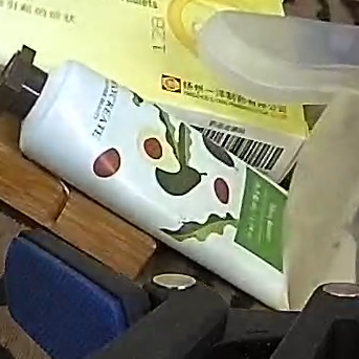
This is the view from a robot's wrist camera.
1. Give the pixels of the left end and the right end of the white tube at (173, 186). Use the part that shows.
(36, 92) and (305, 281)
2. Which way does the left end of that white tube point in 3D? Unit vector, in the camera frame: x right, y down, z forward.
x=-0.79, y=-0.53, z=-0.30
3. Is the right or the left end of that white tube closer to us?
The left end
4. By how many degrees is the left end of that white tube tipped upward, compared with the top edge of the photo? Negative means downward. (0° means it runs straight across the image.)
35
